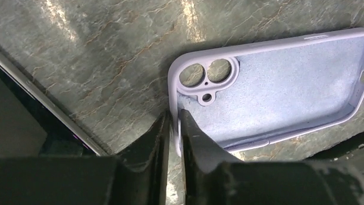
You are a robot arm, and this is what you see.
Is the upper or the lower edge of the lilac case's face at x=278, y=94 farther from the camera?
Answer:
The lower edge
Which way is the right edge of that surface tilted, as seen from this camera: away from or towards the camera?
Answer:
Away from the camera
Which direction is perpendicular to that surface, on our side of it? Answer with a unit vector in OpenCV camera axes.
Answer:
(0.27, 0.51, -0.82)
